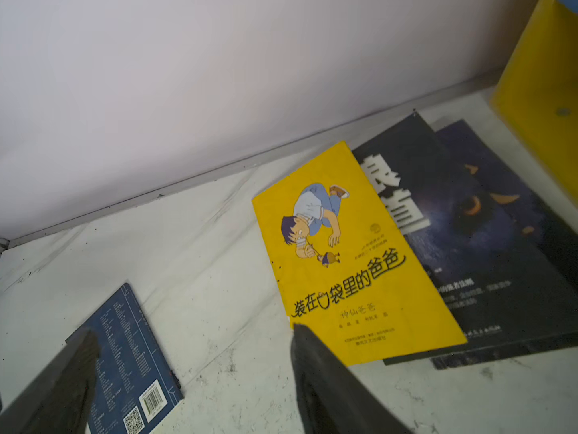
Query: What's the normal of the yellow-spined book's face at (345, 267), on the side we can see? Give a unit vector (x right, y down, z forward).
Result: x=-0.45, y=-0.23, z=-0.86
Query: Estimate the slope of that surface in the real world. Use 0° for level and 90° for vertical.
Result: 18 degrees
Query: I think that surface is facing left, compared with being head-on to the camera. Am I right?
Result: Yes
